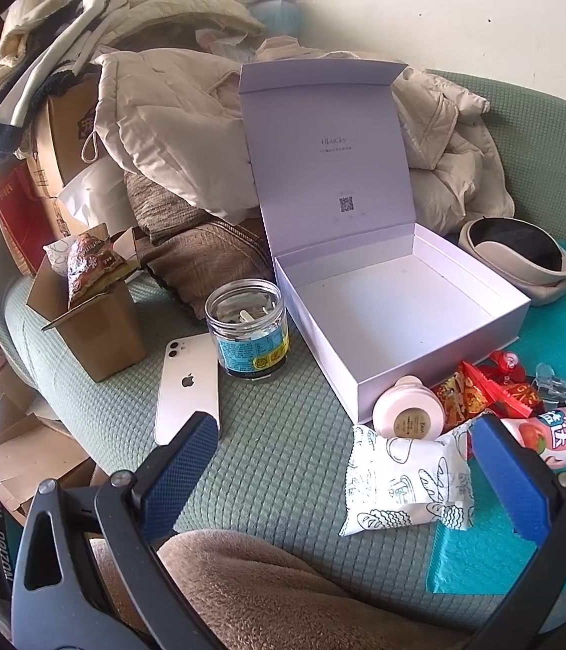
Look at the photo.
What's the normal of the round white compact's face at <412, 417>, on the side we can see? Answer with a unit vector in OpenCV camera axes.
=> x=-0.22, y=-0.01, z=-0.98
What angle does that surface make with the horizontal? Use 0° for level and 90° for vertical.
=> 46°
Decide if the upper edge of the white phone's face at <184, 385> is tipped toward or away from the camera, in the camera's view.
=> Away
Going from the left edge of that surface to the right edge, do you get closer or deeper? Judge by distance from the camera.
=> Closer
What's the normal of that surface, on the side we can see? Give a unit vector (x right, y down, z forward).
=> x=-0.14, y=-0.73, z=-0.67
